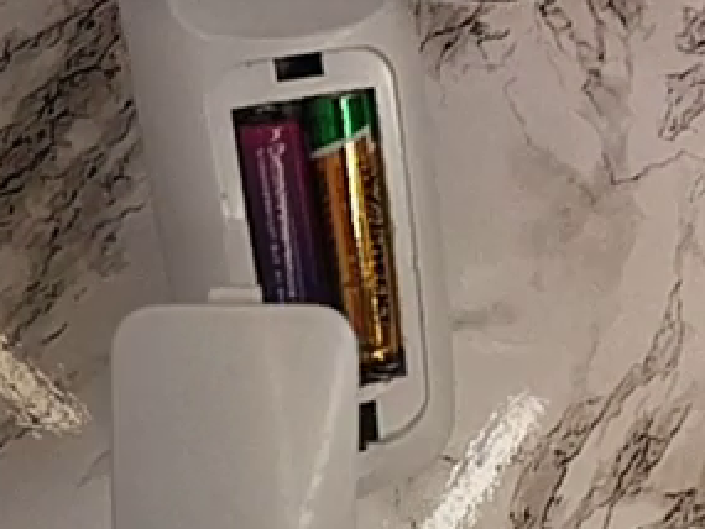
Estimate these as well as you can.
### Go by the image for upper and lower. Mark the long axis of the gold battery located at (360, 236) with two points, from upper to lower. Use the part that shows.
(335, 95) and (383, 378)

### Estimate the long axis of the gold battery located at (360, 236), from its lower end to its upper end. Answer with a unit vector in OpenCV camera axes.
(-0.16, -0.96, -0.23)

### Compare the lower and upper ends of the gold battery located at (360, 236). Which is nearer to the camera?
Upper.

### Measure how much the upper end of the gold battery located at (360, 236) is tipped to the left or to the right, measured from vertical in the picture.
10° left.

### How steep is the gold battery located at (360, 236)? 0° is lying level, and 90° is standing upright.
22°.

